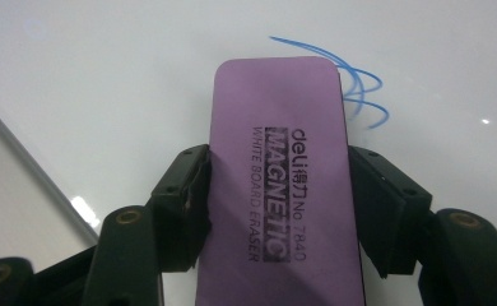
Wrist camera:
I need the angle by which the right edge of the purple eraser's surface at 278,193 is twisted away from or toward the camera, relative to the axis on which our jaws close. toward the camera by 5°
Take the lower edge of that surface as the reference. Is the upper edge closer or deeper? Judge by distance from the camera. deeper
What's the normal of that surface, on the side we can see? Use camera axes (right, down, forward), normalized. x=-0.08, y=-0.28, z=-0.96
